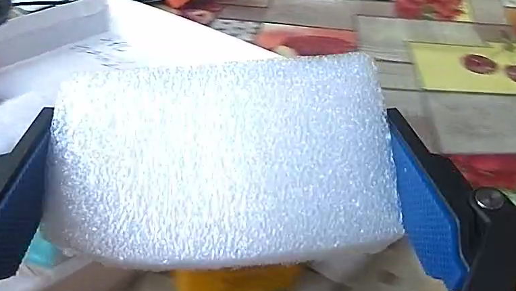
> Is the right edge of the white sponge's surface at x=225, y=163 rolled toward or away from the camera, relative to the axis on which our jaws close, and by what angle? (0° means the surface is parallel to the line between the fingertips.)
Toward by 2 deg.
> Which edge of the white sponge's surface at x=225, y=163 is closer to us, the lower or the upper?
Lower.
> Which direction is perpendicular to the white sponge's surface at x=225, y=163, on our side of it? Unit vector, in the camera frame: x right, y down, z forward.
[0.05, -0.25, -0.97]
